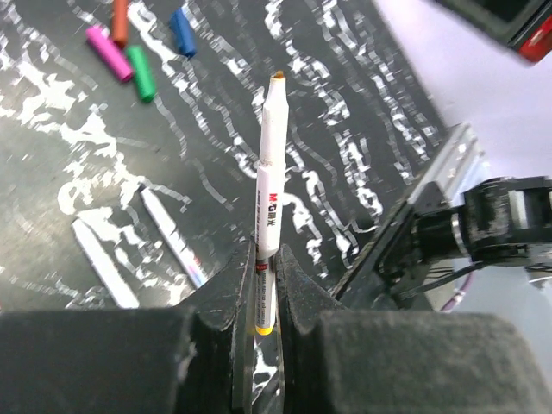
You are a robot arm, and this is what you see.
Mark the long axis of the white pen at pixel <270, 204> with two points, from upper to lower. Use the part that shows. <276, 71> and <263, 335>
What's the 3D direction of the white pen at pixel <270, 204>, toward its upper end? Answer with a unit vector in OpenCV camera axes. x=0.05, y=-0.84, z=-0.54
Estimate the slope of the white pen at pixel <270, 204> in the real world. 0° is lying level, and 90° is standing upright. 41 degrees
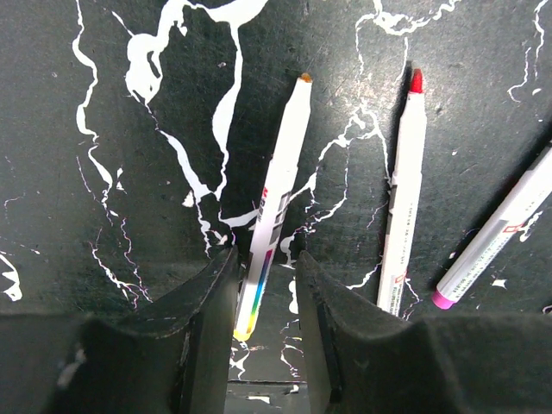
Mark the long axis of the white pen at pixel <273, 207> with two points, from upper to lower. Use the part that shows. <306, 74> and <239, 340>
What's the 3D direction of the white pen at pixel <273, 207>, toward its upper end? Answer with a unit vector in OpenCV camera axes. x=0.21, y=-0.83, z=-0.51
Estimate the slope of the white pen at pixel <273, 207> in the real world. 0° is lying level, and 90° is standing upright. 3 degrees
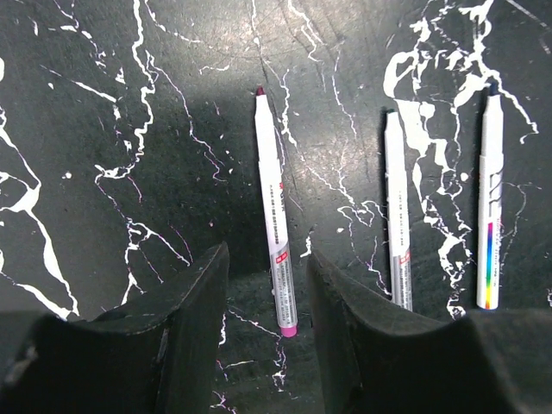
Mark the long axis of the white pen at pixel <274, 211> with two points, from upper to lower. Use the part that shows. <260, 87> and <288, 337>
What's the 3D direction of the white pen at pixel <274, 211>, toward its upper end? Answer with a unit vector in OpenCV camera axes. x=-0.11, y=-0.95, z=-0.29
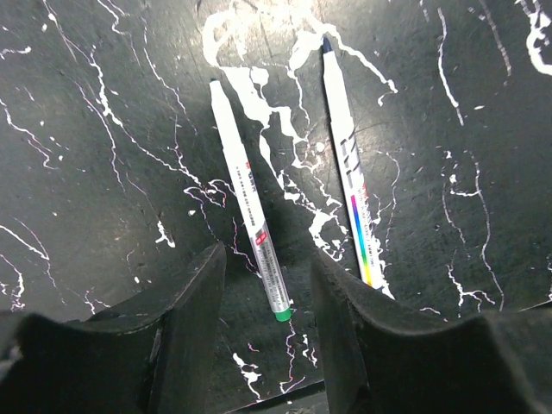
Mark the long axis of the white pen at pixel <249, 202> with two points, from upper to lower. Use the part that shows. <212, 80> and <285, 321>
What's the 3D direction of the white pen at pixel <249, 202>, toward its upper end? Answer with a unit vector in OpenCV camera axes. x=-0.25, y=-0.92, z=-0.30
